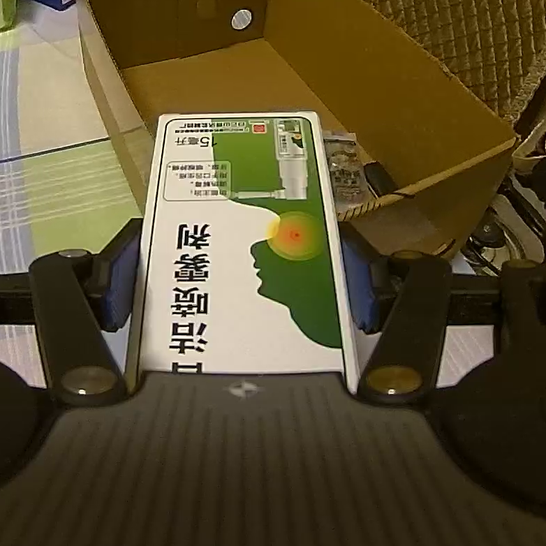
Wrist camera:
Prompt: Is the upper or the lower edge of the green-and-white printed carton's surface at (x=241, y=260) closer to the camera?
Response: lower

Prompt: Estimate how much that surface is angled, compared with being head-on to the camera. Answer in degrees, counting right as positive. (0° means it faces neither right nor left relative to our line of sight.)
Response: 0

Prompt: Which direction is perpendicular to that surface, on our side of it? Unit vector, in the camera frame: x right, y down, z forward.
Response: x=0.04, y=-0.59, z=-0.81

